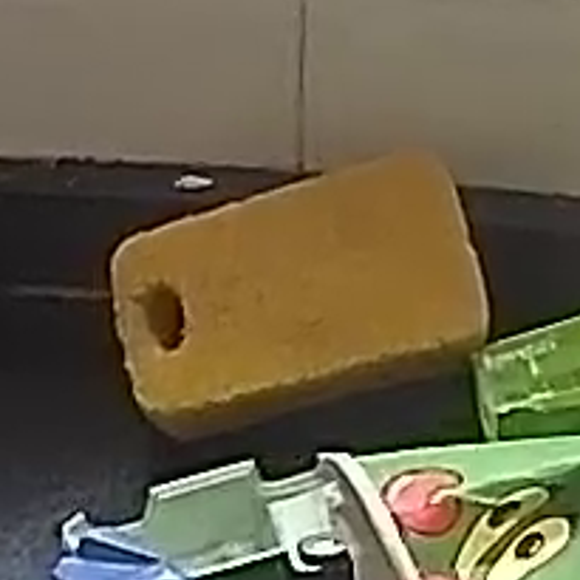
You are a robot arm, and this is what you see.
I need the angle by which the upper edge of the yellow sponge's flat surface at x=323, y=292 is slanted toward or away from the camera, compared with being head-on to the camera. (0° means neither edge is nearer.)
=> 23 degrees away from the camera
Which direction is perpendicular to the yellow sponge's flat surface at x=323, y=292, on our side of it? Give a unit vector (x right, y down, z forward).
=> x=-0.12, y=-0.39, z=-0.91
